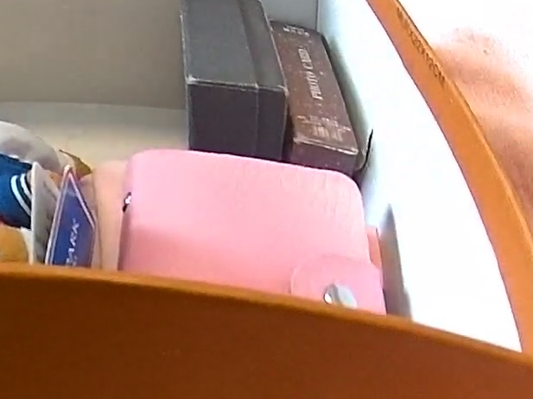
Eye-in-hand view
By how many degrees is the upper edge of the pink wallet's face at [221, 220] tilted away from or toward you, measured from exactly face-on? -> away from me by 40°
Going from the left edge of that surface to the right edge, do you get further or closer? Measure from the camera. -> further
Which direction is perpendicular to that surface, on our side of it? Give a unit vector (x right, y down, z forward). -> (0.17, -0.67, -0.73)
